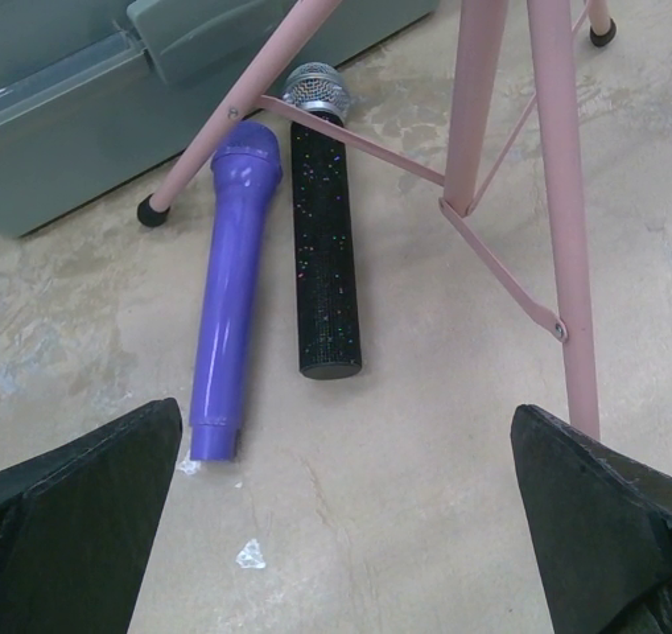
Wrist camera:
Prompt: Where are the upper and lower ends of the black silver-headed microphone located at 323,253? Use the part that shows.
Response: 316,122 and 330,379

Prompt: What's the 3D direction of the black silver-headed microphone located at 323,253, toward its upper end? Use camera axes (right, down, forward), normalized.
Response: (-0.06, -0.93, 0.37)

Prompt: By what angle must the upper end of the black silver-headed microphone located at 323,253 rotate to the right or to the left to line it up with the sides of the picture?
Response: Turn it to the right by 3°.

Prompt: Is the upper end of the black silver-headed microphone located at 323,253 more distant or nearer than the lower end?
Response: More distant.

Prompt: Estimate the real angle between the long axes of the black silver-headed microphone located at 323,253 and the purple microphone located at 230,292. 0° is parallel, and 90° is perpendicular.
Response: 8°.

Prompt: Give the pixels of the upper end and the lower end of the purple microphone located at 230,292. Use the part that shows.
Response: 256,121 and 206,461

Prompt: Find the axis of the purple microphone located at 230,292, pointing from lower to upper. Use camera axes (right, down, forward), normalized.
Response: (0.08, -0.95, 0.32)

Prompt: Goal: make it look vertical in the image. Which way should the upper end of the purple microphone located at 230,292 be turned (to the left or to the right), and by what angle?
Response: Turn it to the left by 8°.

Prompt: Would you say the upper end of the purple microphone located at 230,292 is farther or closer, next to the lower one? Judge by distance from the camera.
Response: Farther.

